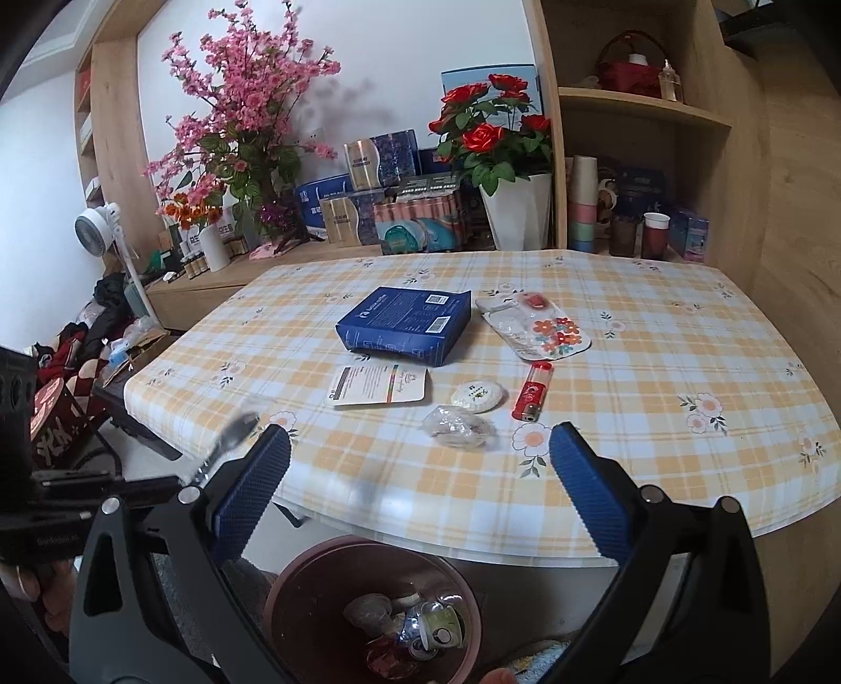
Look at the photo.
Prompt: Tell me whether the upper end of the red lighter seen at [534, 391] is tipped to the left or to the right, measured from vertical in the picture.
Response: To the right.

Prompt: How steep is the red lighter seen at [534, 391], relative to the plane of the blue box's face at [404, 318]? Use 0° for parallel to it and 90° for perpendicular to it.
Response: 2 degrees.

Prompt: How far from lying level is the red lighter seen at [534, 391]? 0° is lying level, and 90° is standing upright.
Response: 4 degrees.

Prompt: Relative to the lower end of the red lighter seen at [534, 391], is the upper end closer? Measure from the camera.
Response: No.

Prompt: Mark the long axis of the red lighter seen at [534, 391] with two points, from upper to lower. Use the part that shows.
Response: [545, 360] and [522, 421]

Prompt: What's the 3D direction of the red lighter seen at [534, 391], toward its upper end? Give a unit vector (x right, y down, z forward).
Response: [0.49, -0.49, 0.72]

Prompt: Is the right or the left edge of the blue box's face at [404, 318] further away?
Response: The left edge.

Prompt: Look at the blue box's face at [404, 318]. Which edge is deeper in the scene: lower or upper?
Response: The upper edge.

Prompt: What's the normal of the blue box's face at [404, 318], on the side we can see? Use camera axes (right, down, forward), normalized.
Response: [-0.13, -0.83, -0.54]

